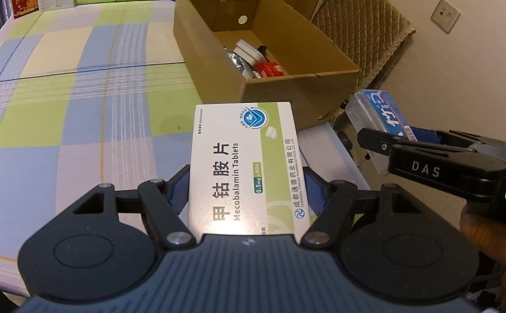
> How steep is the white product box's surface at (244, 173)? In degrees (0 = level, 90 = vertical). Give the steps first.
Normal (right, down, forward): [0.02, -0.45, -0.89]
Up: [0.26, -0.52, -0.81]
Result: 15 degrees
